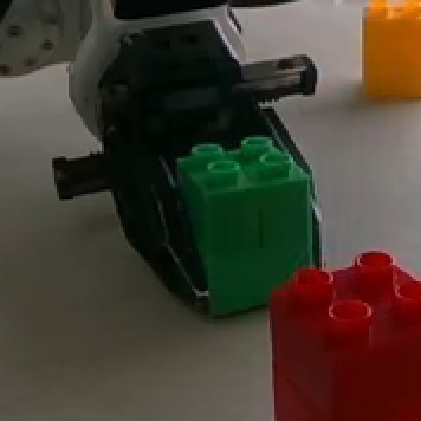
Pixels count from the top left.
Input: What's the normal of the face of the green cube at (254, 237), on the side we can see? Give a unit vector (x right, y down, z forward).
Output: [0.26, 0.36, -0.90]
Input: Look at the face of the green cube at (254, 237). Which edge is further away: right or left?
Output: the right edge
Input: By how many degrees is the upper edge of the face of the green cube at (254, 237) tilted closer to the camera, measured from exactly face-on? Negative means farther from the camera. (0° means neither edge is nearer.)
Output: 24
